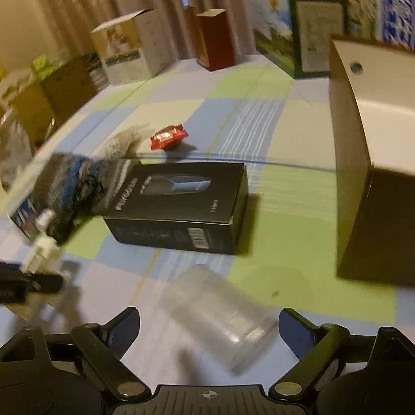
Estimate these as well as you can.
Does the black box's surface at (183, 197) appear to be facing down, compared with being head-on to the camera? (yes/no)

No.

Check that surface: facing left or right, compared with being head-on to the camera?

Left.

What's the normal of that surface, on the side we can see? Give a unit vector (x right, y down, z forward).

[-0.21, -0.67, -0.72]

